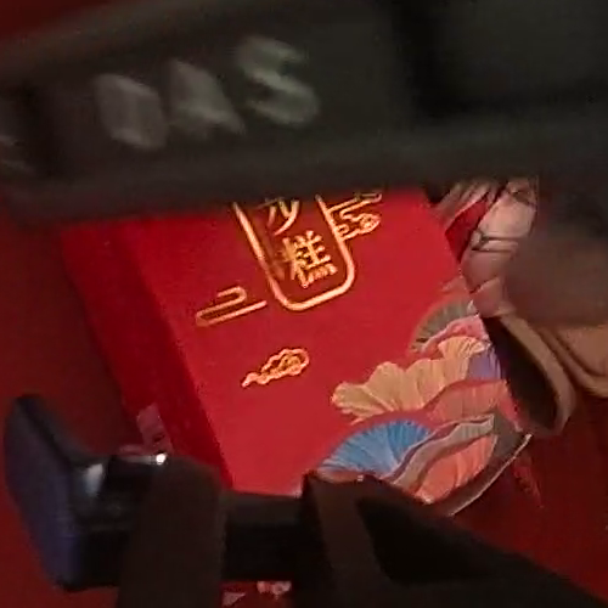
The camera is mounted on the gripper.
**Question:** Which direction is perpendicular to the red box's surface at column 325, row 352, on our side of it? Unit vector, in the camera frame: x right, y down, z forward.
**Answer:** [0.47, -0.29, -0.83]

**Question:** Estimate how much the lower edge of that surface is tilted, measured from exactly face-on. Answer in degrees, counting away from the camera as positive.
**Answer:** -16

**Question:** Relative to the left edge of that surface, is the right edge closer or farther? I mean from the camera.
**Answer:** farther

